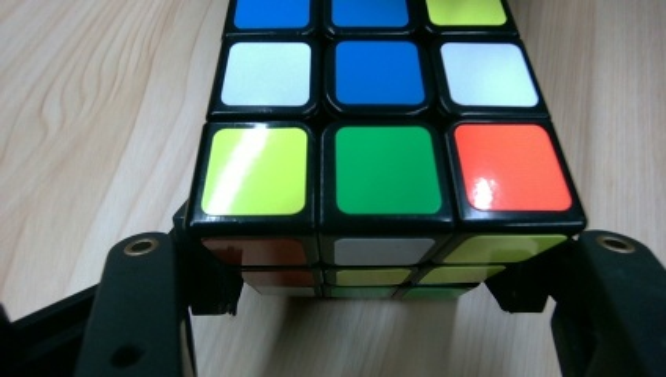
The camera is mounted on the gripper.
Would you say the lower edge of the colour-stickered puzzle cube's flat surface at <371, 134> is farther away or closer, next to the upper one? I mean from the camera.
closer
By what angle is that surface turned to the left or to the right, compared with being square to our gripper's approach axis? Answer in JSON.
{"direction": "none", "degrees": 0}
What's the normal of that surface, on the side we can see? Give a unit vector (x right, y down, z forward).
x=0.00, y=-0.40, z=-0.91
